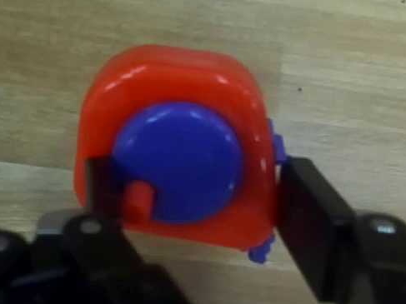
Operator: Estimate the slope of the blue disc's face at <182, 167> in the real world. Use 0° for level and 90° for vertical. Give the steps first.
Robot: Normal (right, down, forward): (0.08, 0.31, -0.95)
Up: (0.21, 0.08, -0.98)
Result: 15 degrees.
